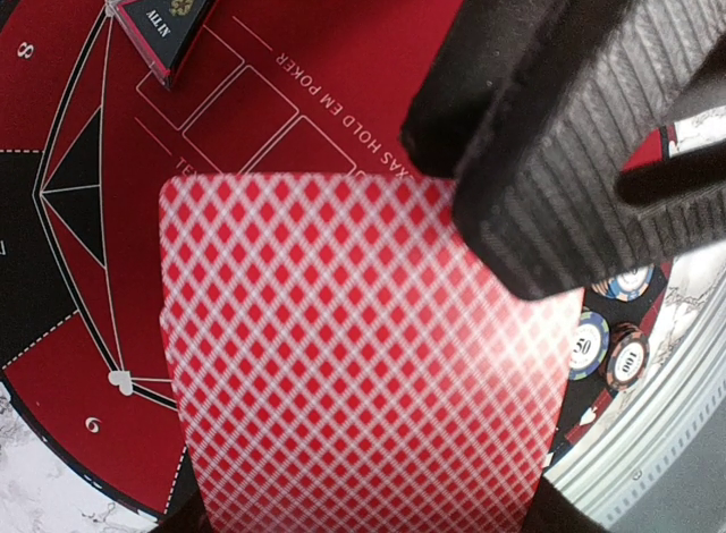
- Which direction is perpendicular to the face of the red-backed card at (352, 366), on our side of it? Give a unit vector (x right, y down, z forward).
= x=0.05, y=0.20, z=-0.98
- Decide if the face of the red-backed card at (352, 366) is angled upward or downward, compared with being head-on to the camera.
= Down
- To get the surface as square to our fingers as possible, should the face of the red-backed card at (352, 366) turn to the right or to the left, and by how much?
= Turn it left by 4°
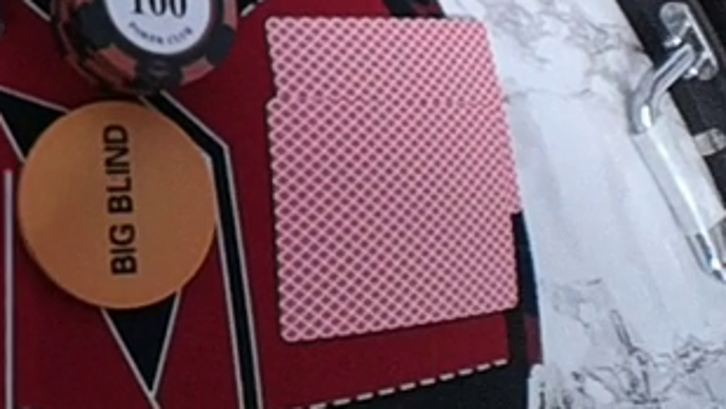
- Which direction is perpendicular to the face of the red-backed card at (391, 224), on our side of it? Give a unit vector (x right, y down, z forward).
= x=0.60, y=-0.14, z=-0.79
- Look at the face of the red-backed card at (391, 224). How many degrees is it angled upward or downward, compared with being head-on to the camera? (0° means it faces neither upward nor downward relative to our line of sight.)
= Up by 9°
